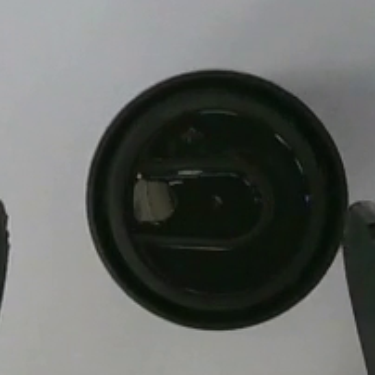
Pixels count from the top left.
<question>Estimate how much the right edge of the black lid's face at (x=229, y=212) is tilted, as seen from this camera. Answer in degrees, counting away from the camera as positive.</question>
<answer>0</answer>
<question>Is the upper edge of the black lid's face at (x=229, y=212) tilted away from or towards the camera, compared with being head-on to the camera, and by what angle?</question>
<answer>4 degrees towards the camera</answer>
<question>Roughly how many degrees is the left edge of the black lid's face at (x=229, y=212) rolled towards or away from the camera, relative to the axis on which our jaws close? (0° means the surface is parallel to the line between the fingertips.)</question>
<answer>4 degrees away from the camera</answer>
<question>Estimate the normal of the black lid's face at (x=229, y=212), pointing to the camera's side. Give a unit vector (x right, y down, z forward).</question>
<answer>(-0.06, 0.04, -1.00)</answer>
